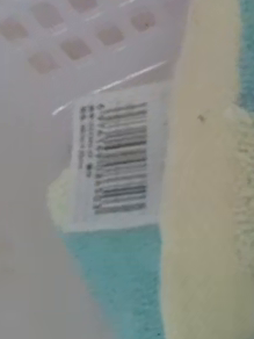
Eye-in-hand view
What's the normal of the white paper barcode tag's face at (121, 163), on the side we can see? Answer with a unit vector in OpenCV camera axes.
x=-0.51, y=-0.23, z=-0.83
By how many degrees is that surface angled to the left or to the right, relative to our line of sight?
32° left.
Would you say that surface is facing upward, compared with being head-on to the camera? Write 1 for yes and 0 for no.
1
